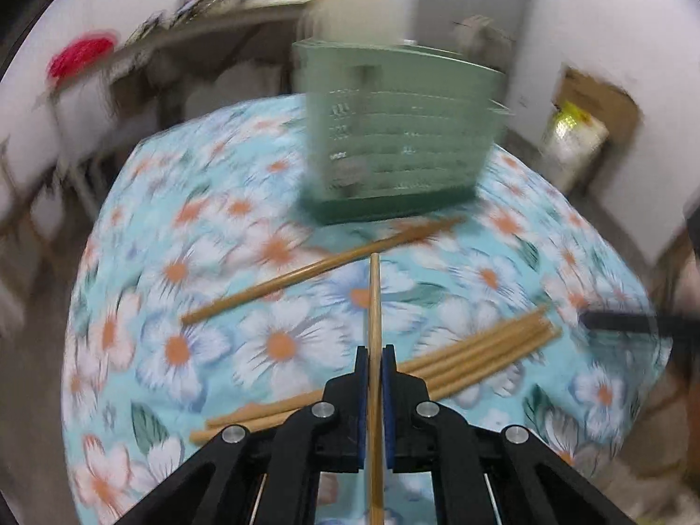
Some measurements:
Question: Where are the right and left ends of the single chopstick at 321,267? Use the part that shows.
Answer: 465,216 and 181,323

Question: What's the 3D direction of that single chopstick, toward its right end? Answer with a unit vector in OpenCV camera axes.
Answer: (0.86, -0.32, 0.39)

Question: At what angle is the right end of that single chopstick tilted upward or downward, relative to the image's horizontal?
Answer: 21 deg up.

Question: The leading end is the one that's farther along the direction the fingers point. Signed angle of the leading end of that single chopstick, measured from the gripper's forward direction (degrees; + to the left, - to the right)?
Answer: -58

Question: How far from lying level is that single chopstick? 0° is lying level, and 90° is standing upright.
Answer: 1 deg.

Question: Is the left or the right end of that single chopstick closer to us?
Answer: Left.

